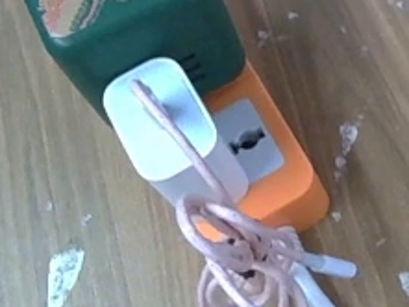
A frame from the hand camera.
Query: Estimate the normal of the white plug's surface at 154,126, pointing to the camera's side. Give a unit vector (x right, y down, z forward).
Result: (-0.25, -0.41, -0.88)
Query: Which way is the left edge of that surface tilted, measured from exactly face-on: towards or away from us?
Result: Away from us.
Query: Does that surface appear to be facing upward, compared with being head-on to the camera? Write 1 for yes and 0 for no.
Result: 1
